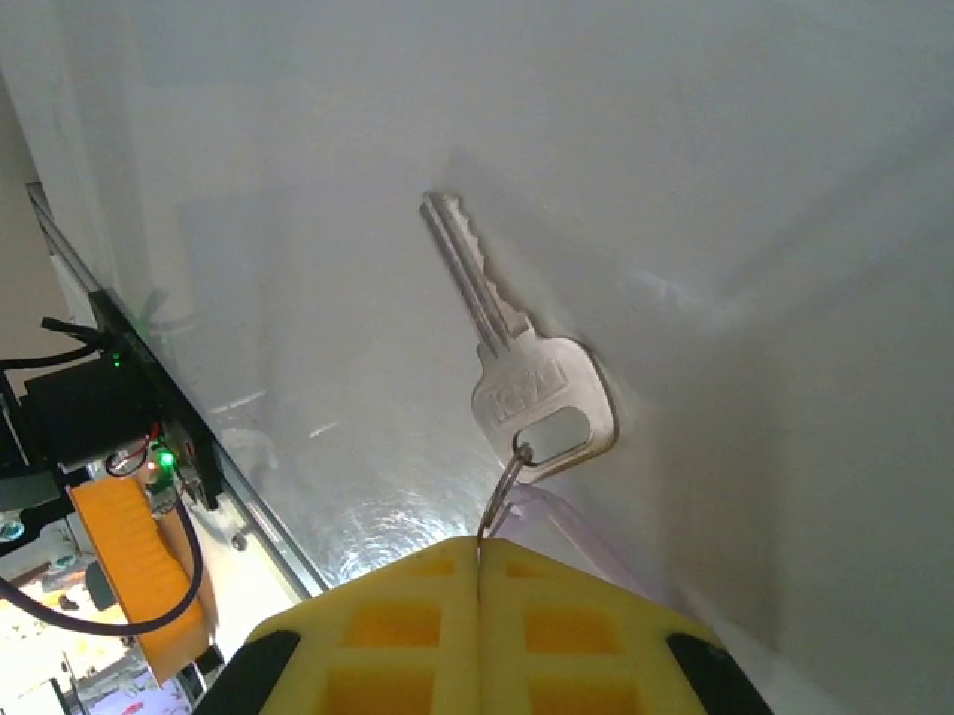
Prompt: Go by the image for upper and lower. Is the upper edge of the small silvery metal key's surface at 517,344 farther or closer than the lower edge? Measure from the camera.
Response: Closer

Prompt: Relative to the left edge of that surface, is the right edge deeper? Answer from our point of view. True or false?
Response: False

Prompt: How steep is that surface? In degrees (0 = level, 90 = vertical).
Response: 2 deg

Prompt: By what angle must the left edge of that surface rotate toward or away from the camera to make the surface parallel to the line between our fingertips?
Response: Turn it 49 deg toward the camera

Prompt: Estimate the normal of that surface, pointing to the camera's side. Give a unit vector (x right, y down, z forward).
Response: (-0.76, 0.32, -0.56)

